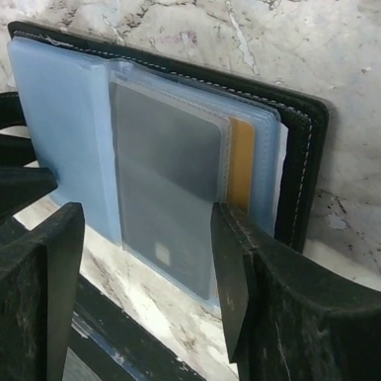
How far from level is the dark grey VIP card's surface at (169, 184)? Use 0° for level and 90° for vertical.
0°
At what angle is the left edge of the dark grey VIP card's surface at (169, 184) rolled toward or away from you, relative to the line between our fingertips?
42° away from me
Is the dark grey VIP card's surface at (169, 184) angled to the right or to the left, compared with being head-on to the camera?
To the left
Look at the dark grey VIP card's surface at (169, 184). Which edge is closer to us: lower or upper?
The upper edge
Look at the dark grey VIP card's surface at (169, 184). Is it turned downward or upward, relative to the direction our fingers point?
Upward
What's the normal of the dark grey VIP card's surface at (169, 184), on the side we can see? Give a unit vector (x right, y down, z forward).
x=-0.62, y=0.47, z=-0.62
